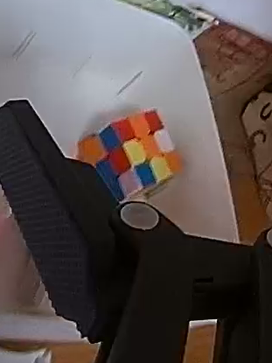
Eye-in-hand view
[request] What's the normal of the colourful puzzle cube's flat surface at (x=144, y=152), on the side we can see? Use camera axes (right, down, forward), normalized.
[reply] x=0.64, y=-0.39, z=-0.66
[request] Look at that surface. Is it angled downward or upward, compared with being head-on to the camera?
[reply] Up.
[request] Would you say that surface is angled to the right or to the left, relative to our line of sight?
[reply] Right.
